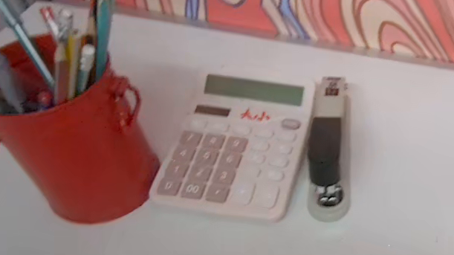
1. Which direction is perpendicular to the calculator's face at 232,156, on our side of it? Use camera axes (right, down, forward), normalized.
[-0.24, -0.63, -0.74]
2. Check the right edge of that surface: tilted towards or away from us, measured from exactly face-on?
towards
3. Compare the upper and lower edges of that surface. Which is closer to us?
lower
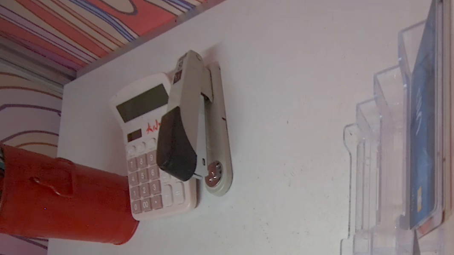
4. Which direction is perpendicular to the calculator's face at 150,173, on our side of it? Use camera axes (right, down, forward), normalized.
[-0.78, -0.22, -0.59]
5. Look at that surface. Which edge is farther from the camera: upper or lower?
upper
